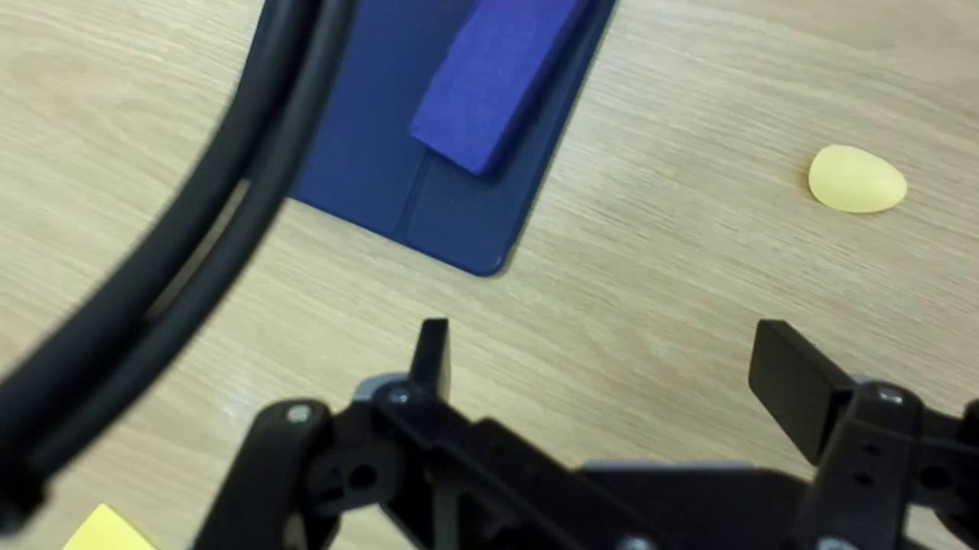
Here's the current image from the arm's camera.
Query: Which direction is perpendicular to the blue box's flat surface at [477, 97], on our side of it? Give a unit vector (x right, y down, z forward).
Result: (-0.17, 0.17, -0.97)
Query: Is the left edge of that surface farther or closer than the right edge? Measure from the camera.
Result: Farther.
